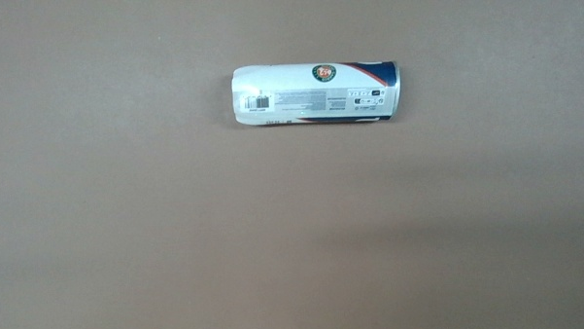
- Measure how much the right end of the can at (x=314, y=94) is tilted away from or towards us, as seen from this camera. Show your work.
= Ends: right (x=399, y=93); left (x=233, y=96)
Axis, left to right (right, down, forward): [1.00, -0.01, 0.00]
Result: 3 deg away from us.
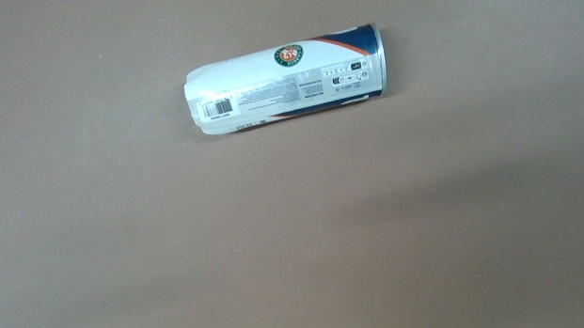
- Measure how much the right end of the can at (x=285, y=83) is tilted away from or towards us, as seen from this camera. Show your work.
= Ends: right (x=384, y=57); left (x=189, y=109)
Axis, left to right (right, down, forward): [0.97, -0.23, -0.11]
Result: 4 deg towards us.
